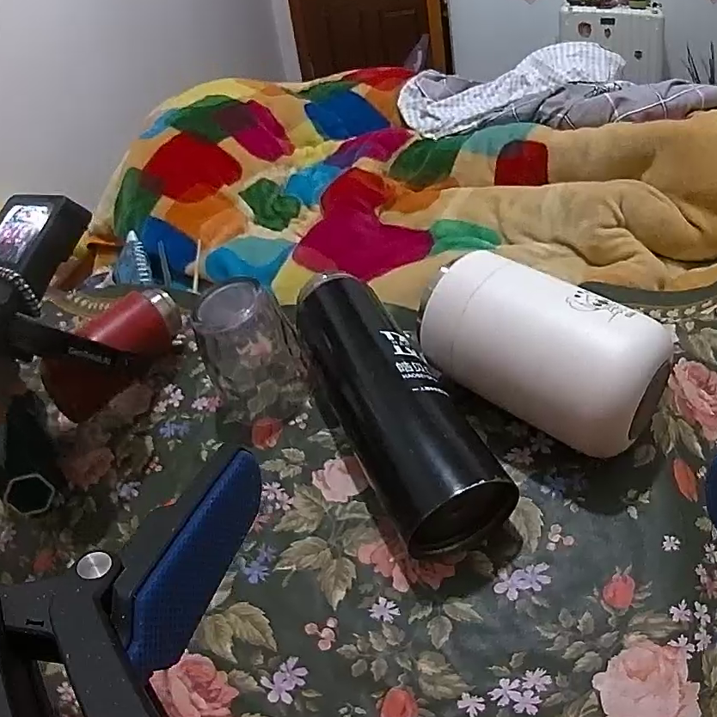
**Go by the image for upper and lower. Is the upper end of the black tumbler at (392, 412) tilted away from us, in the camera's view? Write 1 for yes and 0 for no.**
1

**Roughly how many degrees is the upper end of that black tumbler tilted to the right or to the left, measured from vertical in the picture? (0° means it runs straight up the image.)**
to the left by 33°

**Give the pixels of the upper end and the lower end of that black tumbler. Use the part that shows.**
(311, 279) and (478, 540)

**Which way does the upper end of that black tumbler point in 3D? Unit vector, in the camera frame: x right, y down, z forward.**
[-0.36, -0.59, 0.72]

